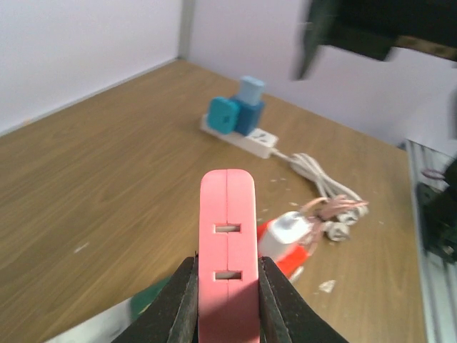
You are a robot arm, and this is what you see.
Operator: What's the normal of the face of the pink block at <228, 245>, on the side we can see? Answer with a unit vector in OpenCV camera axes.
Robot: [-0.02, -0.32, -0.95]
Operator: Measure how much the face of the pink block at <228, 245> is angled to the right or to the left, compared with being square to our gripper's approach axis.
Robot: 1 deg left
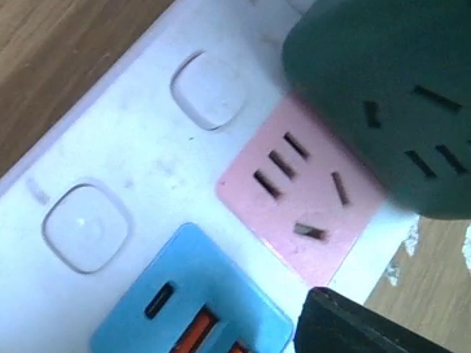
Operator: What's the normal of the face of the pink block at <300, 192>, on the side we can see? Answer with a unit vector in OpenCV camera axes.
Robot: [0.54, -0.13, -0.83]
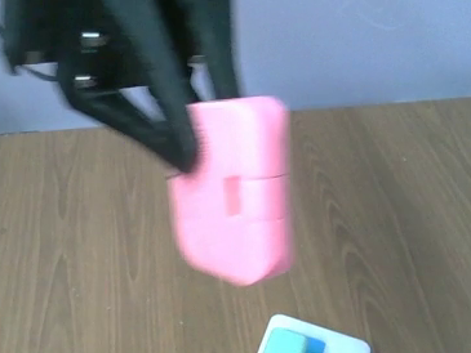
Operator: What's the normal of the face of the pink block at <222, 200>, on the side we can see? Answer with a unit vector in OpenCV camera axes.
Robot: [-0.73, 0.15, -0.67]
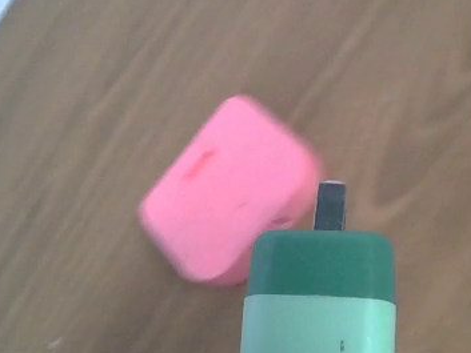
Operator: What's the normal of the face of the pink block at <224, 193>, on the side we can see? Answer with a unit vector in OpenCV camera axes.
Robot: [-0.53, -0.33, -0.78]
